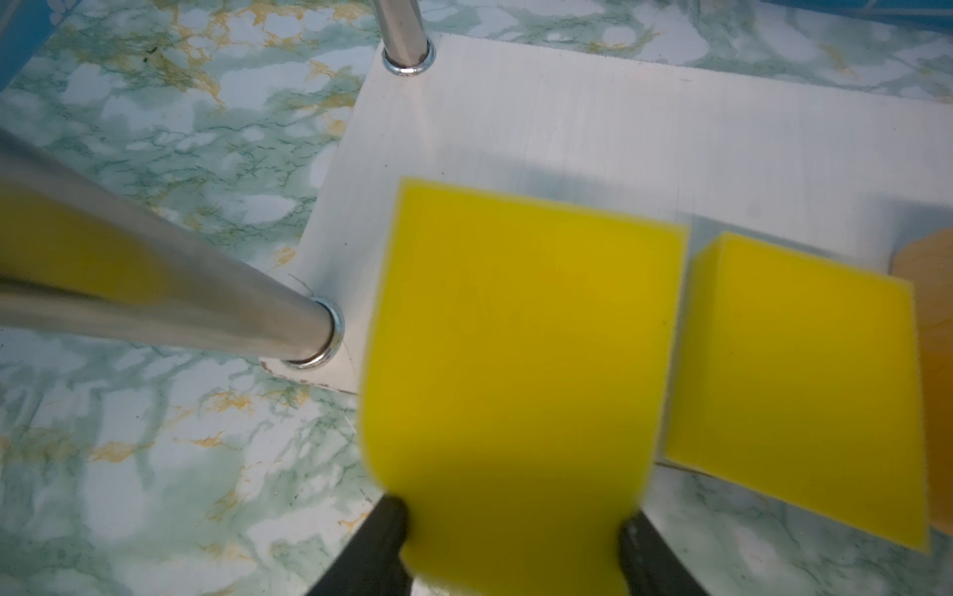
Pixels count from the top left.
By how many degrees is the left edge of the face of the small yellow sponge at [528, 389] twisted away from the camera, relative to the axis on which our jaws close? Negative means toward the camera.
6

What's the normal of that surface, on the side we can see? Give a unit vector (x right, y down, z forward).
x=-0.18, y=-0.05, z=-0.98

